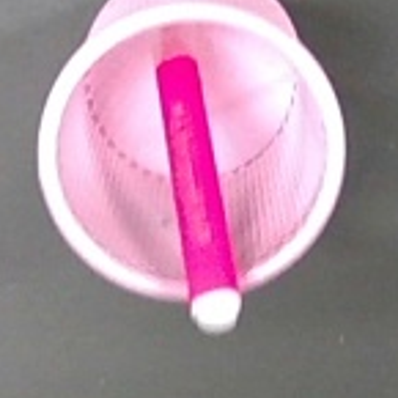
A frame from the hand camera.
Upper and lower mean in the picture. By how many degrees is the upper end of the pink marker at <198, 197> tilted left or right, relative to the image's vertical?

10 deg left

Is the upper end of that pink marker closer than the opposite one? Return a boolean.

false

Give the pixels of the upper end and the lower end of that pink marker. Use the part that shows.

<173, 56> and <221, 332>

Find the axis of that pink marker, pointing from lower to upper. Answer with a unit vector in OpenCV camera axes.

x=-0.15, y=-0.83, z=0.53

